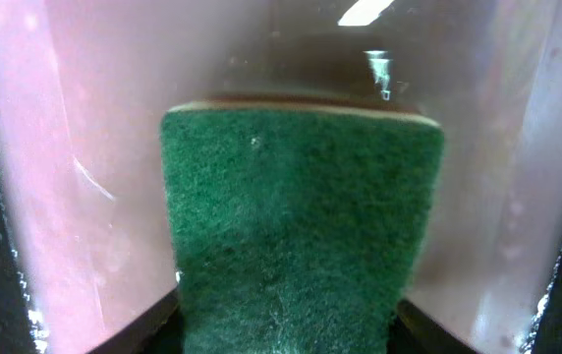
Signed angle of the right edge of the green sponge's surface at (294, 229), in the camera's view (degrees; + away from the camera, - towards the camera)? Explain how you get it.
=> Normal (right, down, forward): x=-0.07, y=0.27, z=-0.96
Result: -2
